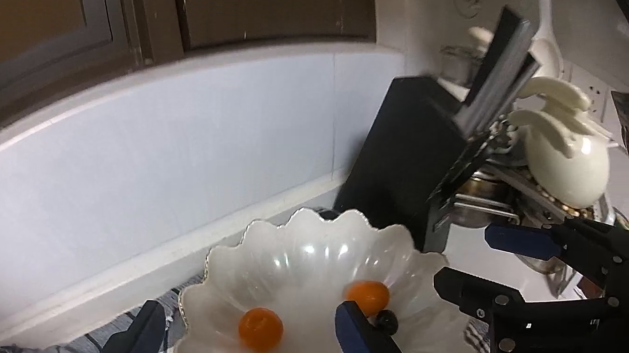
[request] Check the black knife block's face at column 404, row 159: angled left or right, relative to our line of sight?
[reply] left
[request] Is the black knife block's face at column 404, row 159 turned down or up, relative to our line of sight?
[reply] down
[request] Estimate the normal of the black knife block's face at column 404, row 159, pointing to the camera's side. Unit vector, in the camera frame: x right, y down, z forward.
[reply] [-0.77, 0.29, -0.57]
